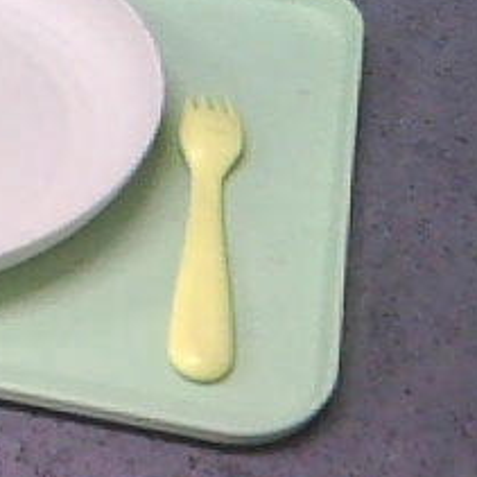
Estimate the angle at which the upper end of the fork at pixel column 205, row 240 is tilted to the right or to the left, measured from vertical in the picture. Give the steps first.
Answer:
Ends: upper column 213, row 98; lower column 198, row 381
Result: 3 degrees right
